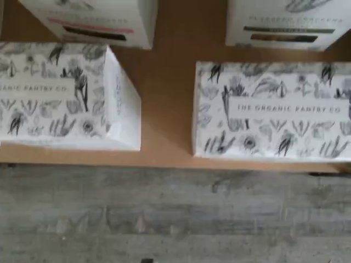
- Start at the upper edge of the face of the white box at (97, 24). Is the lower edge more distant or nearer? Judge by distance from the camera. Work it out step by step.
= Normal (right, down, forward): (-0.08, 0.99, -0.08)
Result: more distant
